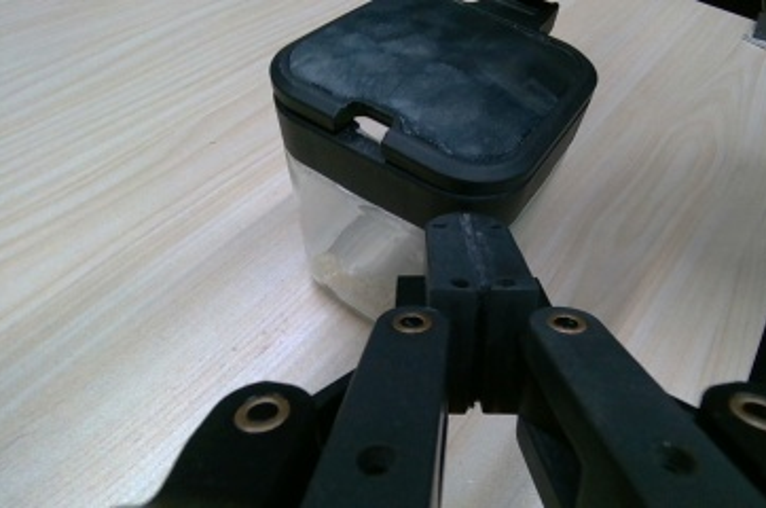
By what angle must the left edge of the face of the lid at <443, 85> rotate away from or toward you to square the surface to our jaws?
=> turn it away from me by 6°
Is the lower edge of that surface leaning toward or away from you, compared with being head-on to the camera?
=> toward
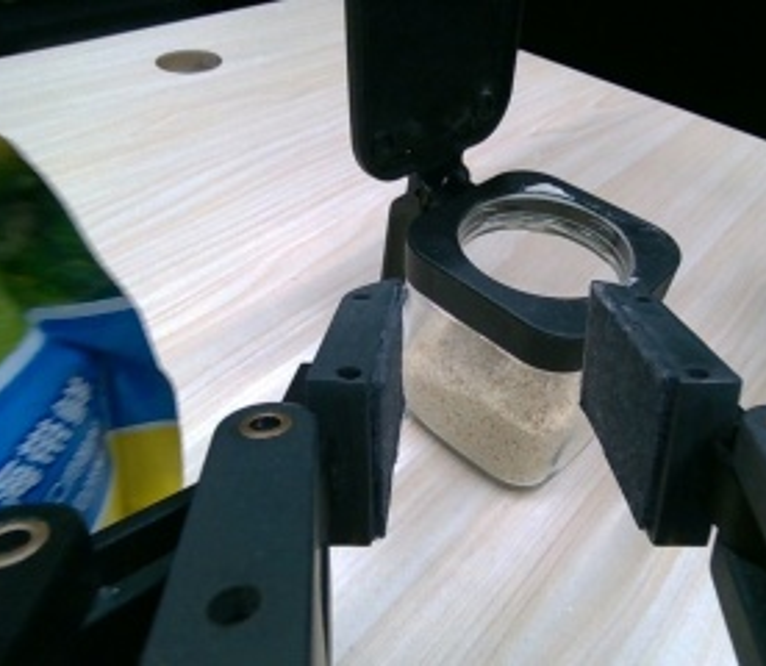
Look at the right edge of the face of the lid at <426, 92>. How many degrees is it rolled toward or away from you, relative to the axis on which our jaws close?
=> away by 48°
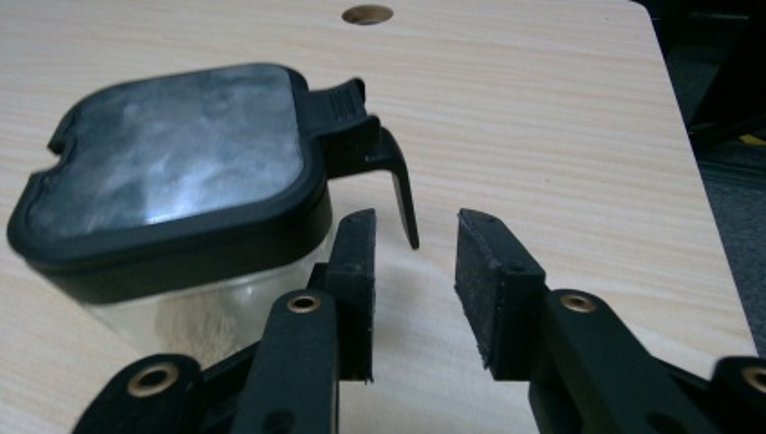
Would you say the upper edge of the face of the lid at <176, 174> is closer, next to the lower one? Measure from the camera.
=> nope
